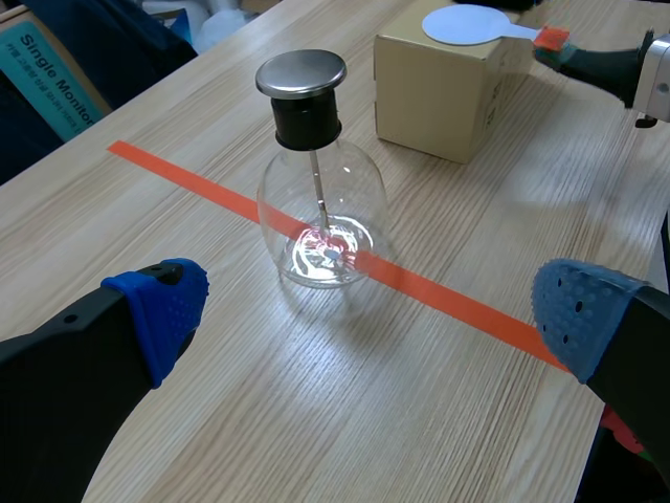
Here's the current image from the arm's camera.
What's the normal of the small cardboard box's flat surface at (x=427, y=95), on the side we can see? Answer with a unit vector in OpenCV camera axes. [-0.54, 0.69, -0.49]
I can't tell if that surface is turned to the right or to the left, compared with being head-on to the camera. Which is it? left
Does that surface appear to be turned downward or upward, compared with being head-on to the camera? down
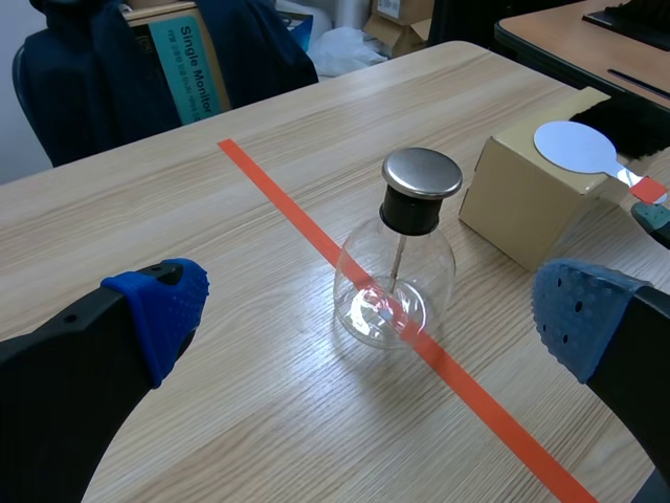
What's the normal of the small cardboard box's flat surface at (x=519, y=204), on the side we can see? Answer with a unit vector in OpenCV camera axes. [-0.77, 0.45, -0.46]
